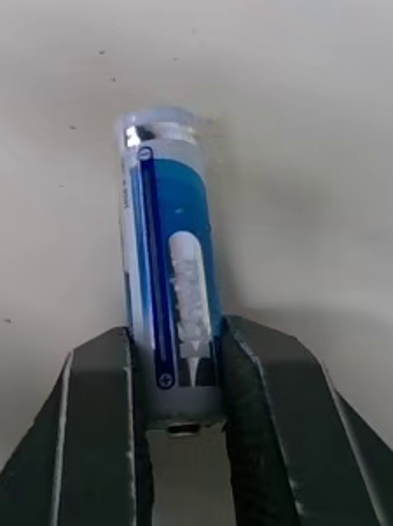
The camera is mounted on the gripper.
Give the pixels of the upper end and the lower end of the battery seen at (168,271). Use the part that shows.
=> (151,108) and (183,433)
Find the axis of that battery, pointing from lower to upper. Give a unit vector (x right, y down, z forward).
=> x=-0.11, y=-0.93, z=0.35
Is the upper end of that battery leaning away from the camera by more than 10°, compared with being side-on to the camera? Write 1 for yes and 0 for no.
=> 1
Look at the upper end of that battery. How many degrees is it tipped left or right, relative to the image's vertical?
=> left by 6°
